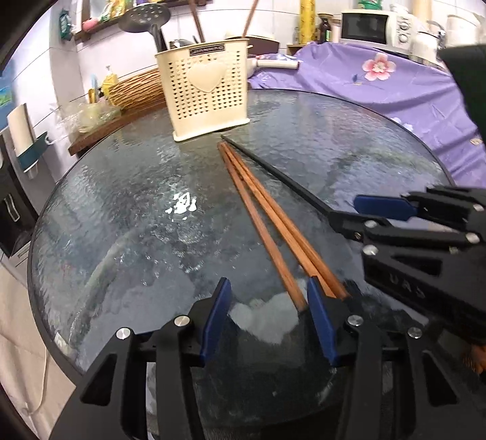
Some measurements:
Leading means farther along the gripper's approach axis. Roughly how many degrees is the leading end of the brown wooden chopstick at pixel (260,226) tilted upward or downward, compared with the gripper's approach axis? up by 33 degrees
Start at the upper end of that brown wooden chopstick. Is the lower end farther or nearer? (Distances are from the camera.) nearer
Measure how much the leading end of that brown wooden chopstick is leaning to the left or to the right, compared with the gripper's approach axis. left by 26 degrees
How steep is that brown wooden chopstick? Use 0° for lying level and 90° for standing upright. 1 degree
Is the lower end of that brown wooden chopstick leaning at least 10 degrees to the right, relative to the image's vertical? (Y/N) Y
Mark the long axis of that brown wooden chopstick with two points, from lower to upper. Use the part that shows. (304,309) and (218,143)
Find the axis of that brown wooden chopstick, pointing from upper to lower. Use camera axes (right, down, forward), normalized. (0.30, 0.67, -0.68)
